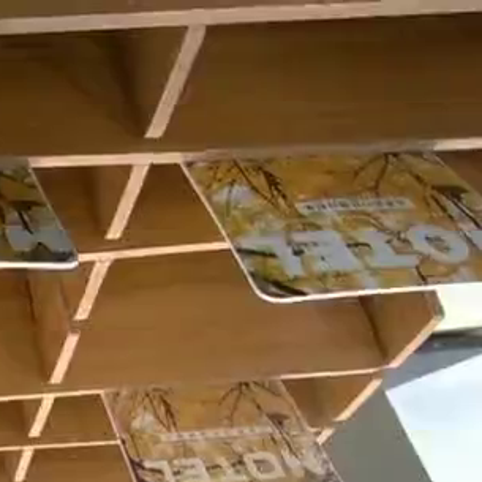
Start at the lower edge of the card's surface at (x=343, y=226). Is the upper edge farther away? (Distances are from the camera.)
Yes
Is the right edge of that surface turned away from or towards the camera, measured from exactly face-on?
Away
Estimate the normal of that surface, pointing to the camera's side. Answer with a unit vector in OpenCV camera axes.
(0.37, -0.70, -0.61)
